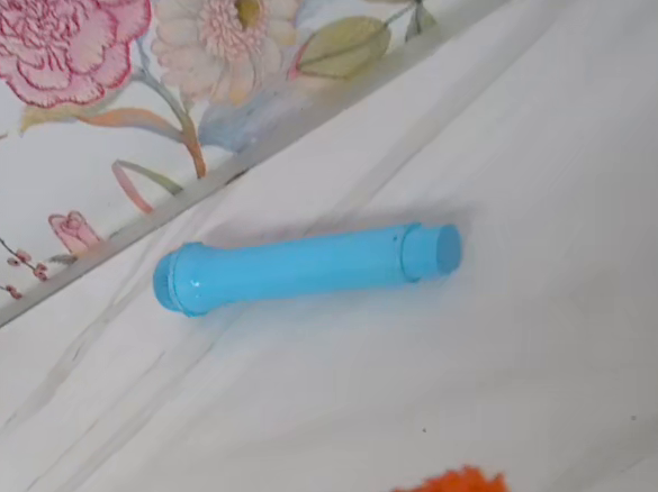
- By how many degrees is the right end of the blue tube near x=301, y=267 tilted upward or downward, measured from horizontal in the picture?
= Up by 7 degrees
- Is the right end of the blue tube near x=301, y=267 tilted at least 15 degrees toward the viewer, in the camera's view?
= Yes
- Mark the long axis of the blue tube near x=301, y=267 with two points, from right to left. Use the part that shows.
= x=462, y=247 and x=154, y=286
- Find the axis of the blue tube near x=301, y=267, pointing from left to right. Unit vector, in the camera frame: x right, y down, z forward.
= (0.82, -0.07, -0.57)
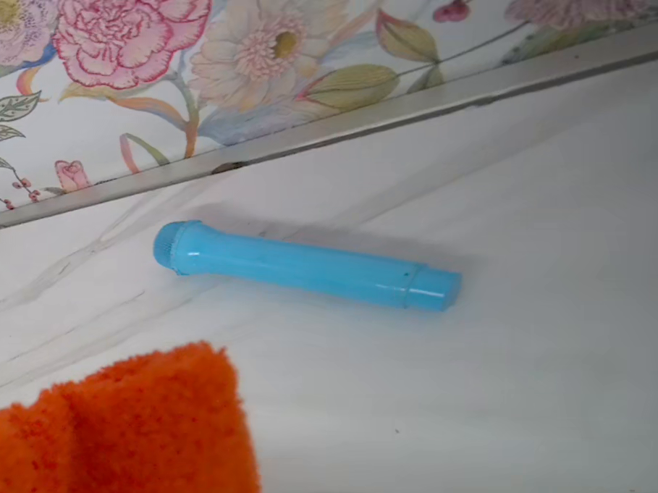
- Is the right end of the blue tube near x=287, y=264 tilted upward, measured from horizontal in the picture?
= No
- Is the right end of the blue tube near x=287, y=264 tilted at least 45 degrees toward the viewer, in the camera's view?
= No
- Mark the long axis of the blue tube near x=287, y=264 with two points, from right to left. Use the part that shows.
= x=456, y=295 and x=154, y=240
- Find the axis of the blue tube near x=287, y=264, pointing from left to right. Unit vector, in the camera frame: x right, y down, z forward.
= (0.92, 0.24, -0.31)
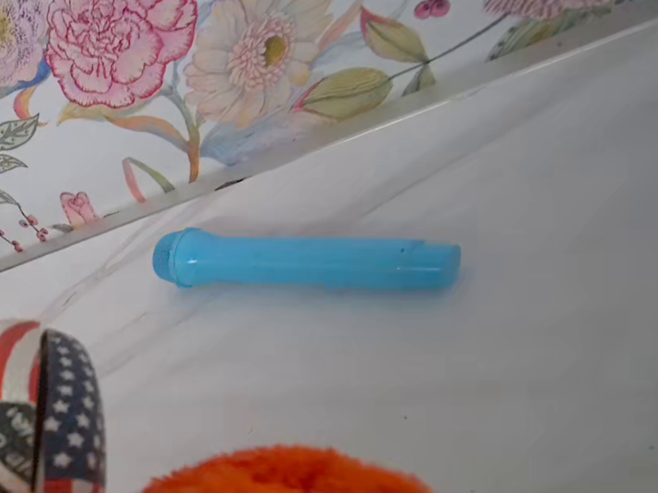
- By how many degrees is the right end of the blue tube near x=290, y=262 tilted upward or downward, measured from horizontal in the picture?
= Down by 2 degrees
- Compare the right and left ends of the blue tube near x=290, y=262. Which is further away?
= Left
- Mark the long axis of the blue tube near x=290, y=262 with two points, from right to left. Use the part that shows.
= x=460, y=267 and x=153, y=258
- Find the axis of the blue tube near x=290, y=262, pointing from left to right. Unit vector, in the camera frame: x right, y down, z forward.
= (0.91, 0.09, -0.41)
